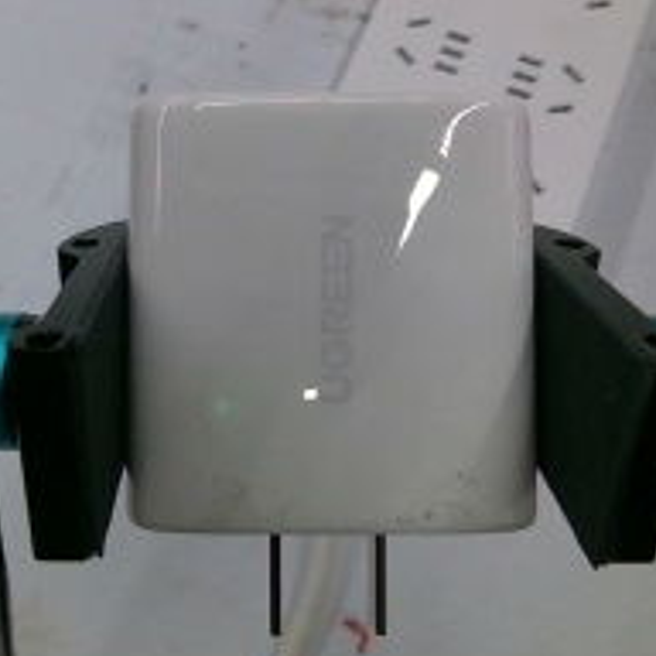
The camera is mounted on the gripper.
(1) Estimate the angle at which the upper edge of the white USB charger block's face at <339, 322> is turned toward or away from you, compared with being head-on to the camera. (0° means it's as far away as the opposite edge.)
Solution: 0 degrees
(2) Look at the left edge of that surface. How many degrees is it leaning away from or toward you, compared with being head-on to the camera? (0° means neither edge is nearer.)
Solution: 5 degrees toward me
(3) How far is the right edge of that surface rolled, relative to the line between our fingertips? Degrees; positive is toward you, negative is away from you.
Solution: 2
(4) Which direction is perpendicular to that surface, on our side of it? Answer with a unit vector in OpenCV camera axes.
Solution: [0.06, 0.01, -1.00]
